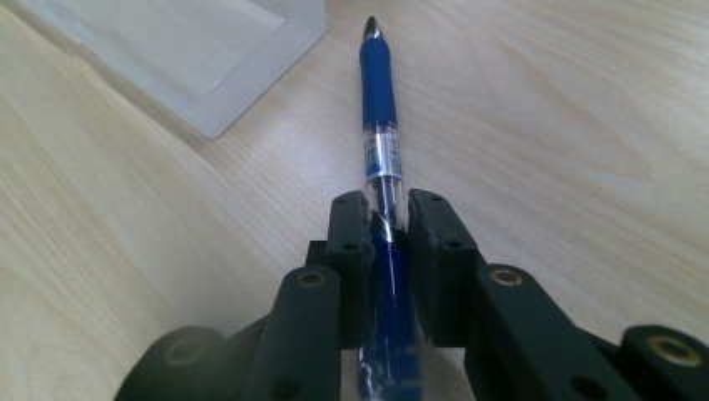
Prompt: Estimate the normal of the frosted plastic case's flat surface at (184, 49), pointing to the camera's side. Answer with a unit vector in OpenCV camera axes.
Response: [-0.07, -0.40, -0.91]

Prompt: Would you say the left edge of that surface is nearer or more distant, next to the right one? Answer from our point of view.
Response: More distant

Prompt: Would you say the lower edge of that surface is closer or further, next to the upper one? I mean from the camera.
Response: Closer

